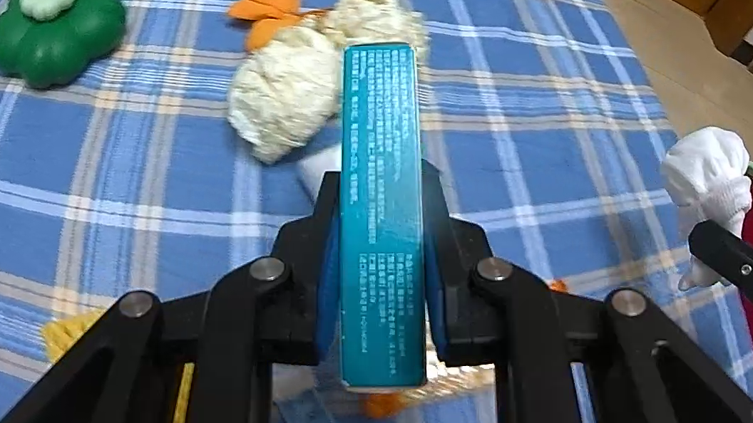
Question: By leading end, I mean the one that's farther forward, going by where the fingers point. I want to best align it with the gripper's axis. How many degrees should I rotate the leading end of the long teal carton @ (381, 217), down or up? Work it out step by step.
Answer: Ends: upper (382, 41); lower (381, 391)
Axis, lower to upper (right, down, forward): x=0.01, y=-0.98, z=0.19
Fingers: x=0.01, y=-0.55, z=0.84
Result: turn it 45° down

